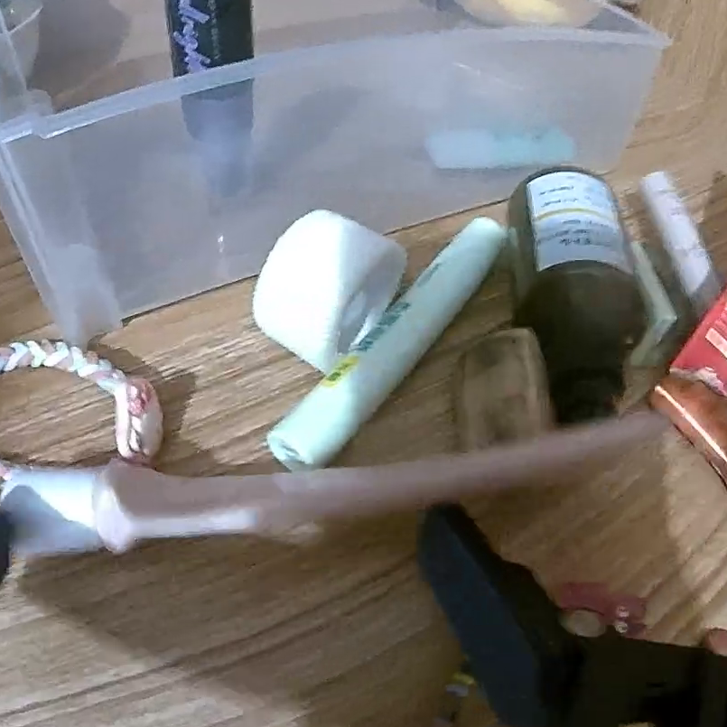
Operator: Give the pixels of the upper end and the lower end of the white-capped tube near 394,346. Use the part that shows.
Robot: 498,223 and 283,464
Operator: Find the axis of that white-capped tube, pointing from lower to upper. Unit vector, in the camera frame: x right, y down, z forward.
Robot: (0.57, -0.61, 0.55)
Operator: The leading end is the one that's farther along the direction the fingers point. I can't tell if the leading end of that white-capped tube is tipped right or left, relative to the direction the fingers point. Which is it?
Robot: right
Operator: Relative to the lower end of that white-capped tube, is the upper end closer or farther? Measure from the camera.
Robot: farther
